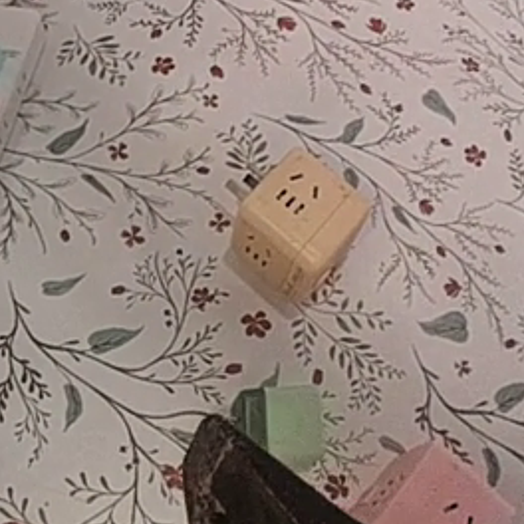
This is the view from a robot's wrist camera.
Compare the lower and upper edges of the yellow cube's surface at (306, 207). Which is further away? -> upper
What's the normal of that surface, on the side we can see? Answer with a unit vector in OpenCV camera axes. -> (0.16, -0.40, -0.90)
